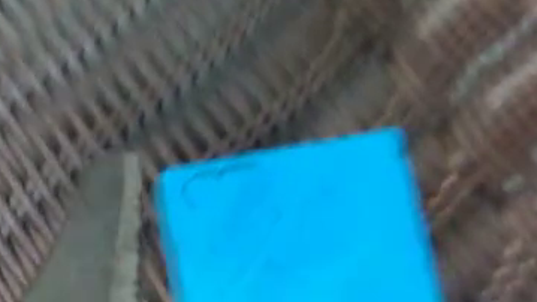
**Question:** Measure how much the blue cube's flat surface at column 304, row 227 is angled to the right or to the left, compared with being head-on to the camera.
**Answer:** 12 deg right

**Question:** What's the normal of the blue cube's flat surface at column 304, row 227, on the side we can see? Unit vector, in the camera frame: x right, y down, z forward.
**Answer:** [0.18, -0.08, -0.98]

